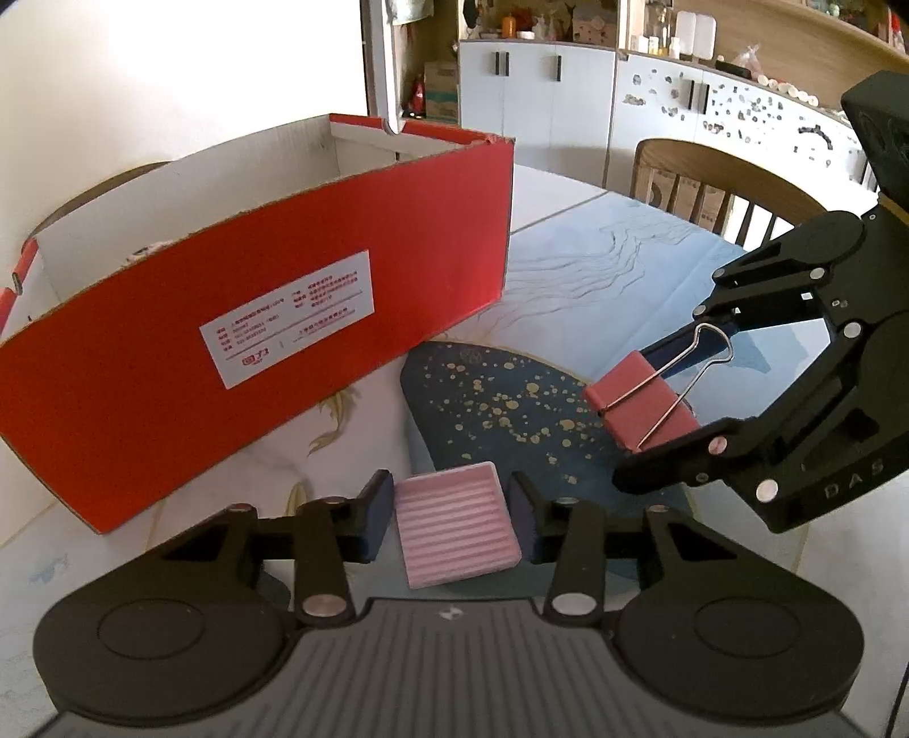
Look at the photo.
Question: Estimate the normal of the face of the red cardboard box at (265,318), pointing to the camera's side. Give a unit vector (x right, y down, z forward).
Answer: [0.67, 0.54, -0.50]

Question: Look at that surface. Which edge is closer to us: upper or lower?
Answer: upper

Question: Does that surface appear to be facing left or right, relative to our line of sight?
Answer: right

